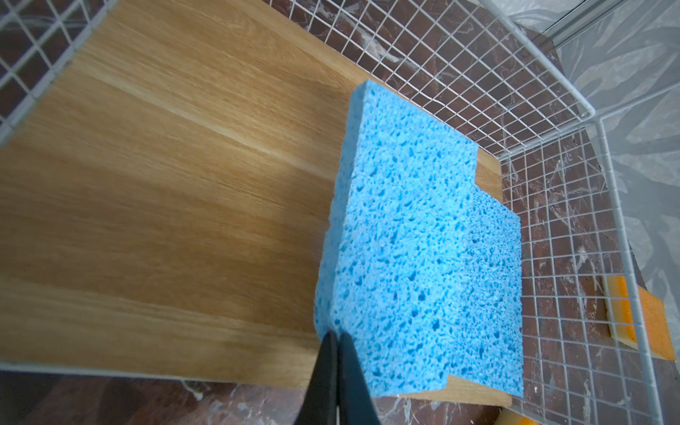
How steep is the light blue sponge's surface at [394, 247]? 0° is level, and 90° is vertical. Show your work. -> Normal (right, down, forward): (0.44, -0.02, -0.90)
Up: (0.45, -0.23, -0.87)
Result: 12°
